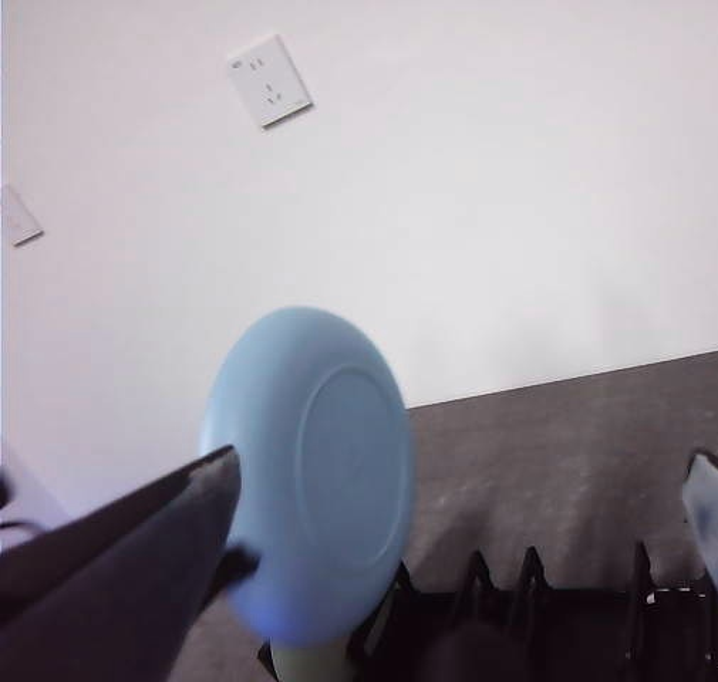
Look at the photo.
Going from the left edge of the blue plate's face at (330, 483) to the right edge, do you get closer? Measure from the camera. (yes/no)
No.

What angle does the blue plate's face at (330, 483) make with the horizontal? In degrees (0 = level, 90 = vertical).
86 deg.

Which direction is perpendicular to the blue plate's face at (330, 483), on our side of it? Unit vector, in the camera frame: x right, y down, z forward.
(0.82, -0.15, -0.55)

